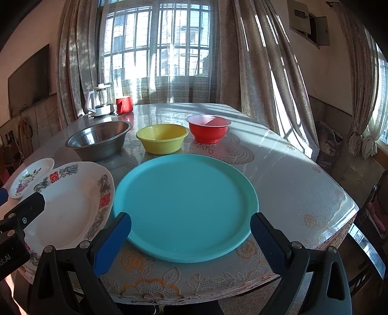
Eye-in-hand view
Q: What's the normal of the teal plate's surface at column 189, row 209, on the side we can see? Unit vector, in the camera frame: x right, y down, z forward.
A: [0.05, -0.86, -0.50]
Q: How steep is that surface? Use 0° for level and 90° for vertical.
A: 1°
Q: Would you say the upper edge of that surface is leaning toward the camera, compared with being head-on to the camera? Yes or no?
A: no
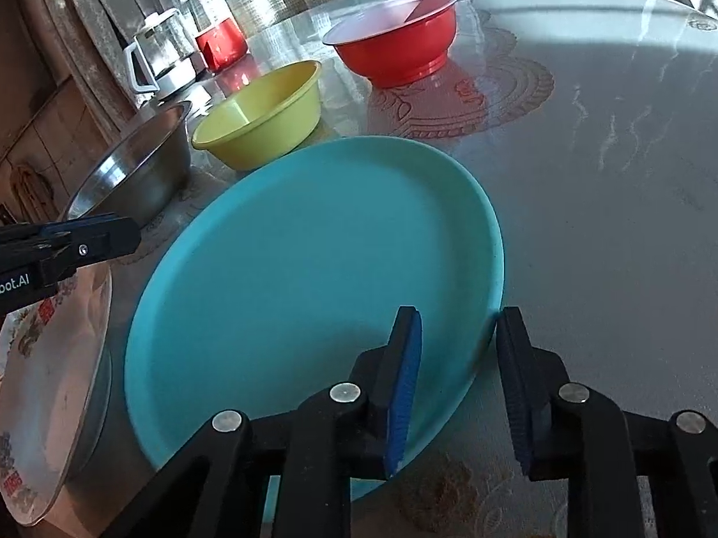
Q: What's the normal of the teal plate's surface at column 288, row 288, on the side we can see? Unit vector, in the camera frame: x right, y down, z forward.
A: [-0.41, -0.59, -0.70]
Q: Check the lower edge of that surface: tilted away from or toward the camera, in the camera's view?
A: toward
